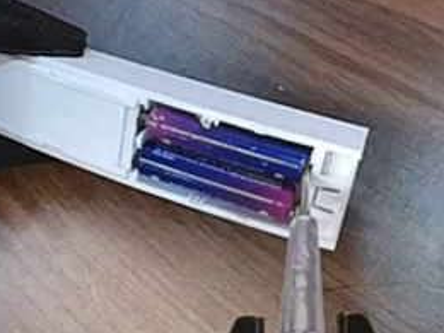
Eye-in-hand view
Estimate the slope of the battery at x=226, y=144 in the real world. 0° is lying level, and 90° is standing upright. 7 degrees.
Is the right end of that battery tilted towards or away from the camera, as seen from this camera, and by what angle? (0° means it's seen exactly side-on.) Towards the camera by 11 degrees.
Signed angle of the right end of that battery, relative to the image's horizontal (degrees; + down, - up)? 16
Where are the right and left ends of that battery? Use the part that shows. x=308, y=166 and x=146, y=121
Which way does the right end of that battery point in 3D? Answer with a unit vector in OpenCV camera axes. x=0.95, y=0.27, z=-0.18
